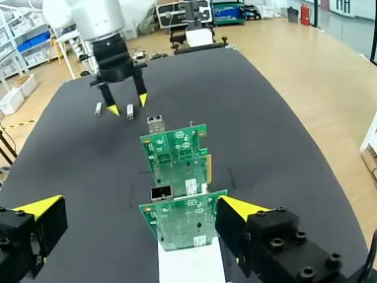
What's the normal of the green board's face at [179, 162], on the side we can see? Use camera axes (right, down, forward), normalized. (0.17, 0.66, -0.73)
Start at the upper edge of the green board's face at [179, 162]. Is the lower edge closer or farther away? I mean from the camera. Farther away.
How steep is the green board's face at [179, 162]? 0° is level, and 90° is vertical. 88°.
